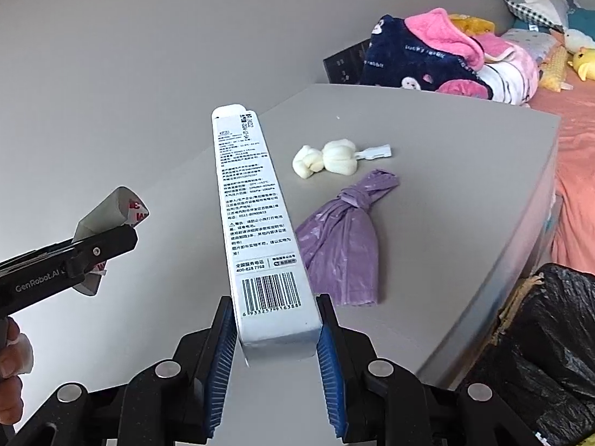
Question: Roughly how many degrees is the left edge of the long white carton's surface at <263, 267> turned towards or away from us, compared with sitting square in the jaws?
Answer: away by 6°

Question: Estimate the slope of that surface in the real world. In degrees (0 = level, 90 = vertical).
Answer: 18°

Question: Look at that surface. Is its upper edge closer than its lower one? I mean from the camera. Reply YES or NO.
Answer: NO

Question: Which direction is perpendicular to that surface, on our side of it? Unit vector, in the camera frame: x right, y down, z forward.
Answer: [-0.05, -0.66, -0.75]

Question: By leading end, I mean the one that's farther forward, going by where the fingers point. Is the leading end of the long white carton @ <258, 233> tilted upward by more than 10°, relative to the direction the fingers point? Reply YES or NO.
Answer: YES

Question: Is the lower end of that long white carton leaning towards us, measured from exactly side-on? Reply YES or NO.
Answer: YES

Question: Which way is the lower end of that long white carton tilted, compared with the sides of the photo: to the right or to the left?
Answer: right

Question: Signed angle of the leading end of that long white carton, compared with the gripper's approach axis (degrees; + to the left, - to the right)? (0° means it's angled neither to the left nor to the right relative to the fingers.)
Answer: 11

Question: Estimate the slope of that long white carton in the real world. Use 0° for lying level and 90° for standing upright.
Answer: 10°

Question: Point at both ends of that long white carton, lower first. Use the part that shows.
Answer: <281, 362> and <237, 103>

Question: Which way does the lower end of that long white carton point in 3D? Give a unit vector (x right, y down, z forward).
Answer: [0.20, 0.71, -0.67]

